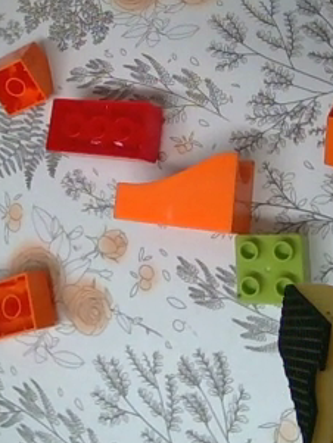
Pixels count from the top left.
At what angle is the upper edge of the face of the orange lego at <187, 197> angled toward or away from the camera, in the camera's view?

away by 4 degrees

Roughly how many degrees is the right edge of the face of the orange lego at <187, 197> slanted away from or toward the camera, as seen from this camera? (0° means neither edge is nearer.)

toward by 21 degrees

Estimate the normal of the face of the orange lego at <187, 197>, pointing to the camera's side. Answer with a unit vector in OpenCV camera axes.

x=-0.39, y=-0.04, z=-0.92

